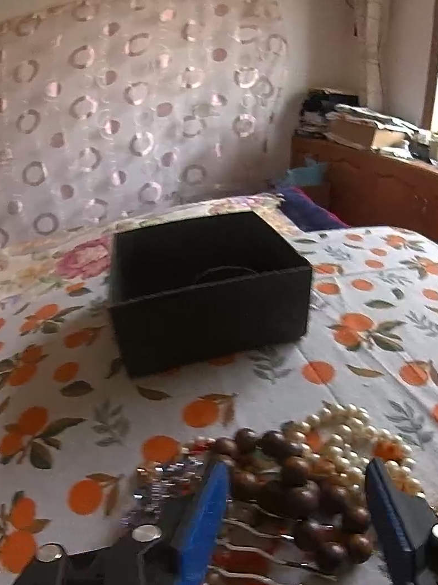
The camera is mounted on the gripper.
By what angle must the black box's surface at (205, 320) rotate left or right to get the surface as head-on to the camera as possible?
Turn it left by 15°.
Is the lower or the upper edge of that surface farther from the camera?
The lower edge.
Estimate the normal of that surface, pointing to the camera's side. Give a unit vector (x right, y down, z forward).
[0.24, 0.50, -0.83]
